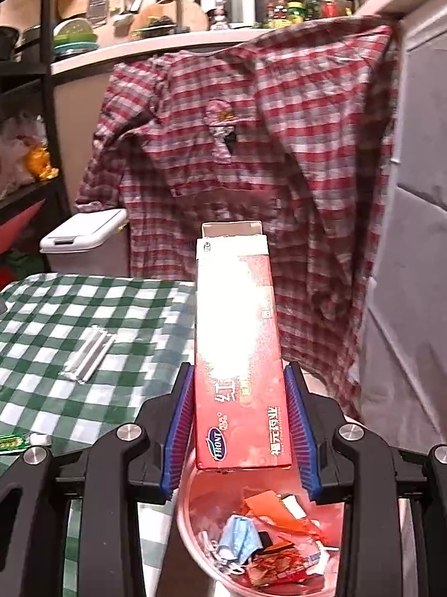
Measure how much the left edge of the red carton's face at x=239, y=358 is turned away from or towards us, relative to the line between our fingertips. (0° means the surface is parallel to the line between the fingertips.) away from us by 2 degrees
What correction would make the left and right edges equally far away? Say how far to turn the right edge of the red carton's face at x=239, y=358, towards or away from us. turn it away from us by 2 degrees
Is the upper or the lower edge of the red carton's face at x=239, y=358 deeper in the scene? the upper edge
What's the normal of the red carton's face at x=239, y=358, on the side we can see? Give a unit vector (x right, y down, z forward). [-0.08, -0.53, -0.84]
